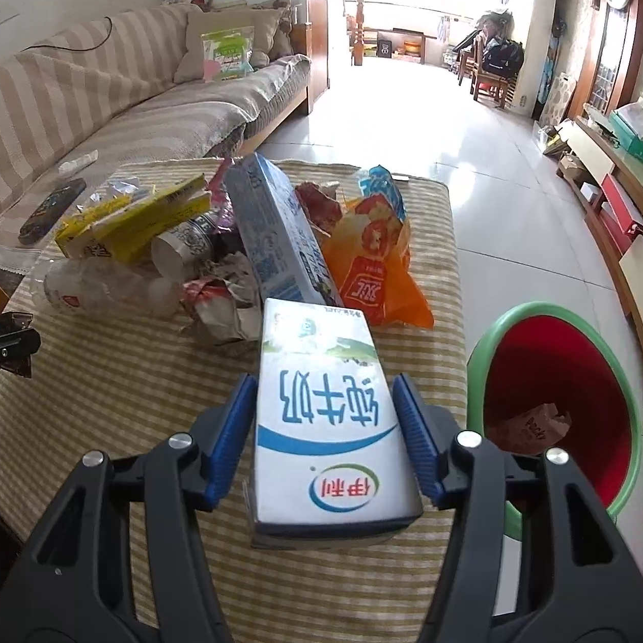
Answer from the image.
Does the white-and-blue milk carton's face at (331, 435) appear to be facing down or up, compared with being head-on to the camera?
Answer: up
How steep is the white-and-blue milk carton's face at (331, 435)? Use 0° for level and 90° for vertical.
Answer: 23 deg
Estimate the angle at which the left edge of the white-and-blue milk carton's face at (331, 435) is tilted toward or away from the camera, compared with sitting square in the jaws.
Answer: toward by 12 deg
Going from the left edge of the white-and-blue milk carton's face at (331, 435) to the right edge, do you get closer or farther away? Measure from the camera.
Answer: farther away
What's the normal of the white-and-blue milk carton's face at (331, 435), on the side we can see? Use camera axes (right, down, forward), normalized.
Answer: [0.20, -0.78, -0.59]
